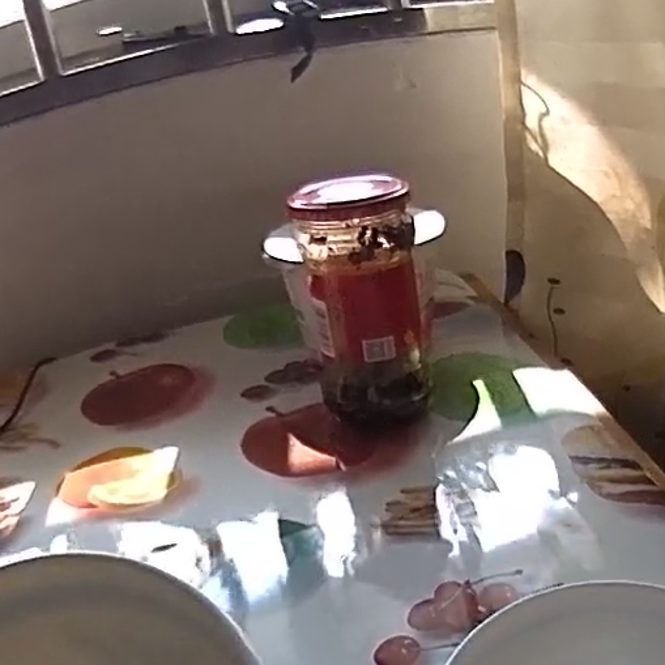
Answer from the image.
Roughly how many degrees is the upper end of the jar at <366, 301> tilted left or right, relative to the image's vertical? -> 8° left
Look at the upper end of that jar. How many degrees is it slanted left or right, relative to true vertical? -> 1° right
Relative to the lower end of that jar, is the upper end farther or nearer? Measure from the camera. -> nearer
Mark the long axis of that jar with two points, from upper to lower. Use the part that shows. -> <347, 175> and <382, 427>
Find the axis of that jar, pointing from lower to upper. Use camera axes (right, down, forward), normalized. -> x=-0.14, y=-0.91, z=-0.39
